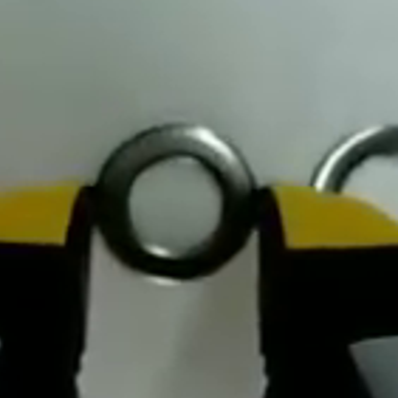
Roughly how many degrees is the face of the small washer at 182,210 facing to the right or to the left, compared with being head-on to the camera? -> 0 degrees.
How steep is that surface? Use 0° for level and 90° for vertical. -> 1 degree.
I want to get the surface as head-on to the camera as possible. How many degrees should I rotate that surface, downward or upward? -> Turn it 9 degrees upward.
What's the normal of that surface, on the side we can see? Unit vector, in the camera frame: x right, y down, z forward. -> [0.03, 0.13, -0.99]
